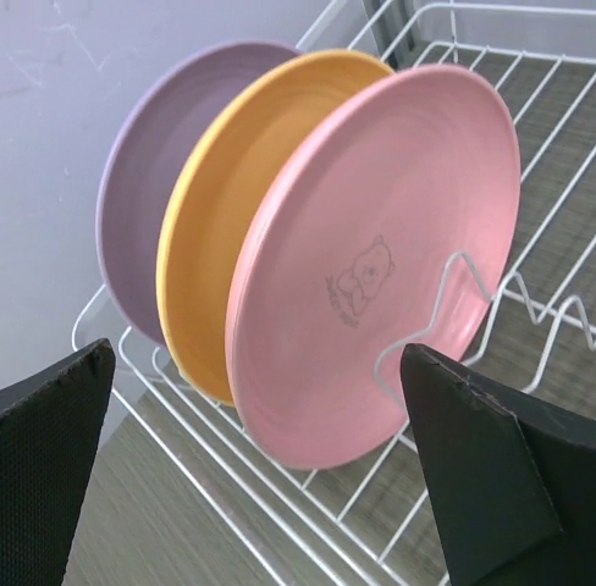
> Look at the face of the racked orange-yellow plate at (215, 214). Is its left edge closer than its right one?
Yes
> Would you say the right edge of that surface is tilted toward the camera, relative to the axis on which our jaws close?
No
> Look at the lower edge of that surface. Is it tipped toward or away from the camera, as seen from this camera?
Away
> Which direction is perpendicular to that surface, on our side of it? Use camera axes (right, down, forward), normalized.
[0.77, 0.34, -0.55]
